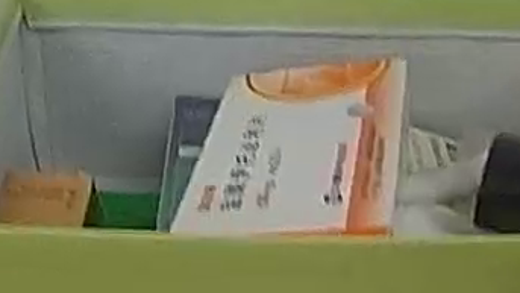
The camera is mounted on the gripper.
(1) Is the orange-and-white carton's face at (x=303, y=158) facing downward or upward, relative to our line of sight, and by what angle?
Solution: Up by 60 degrees
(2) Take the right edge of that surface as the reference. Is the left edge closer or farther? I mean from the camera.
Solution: Farther
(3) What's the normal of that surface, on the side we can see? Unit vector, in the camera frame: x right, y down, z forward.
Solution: x=-0.16, y=-0.87, z=-0.48
